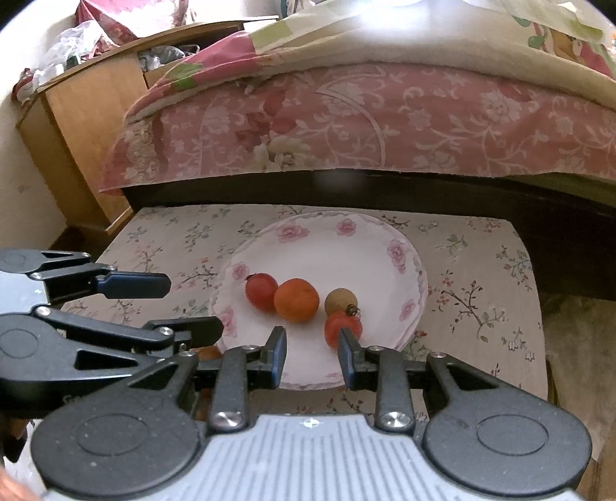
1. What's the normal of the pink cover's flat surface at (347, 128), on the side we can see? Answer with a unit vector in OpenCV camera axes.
[-0.39, 0.38, -0.84]
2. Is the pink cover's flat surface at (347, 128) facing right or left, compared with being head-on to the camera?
left
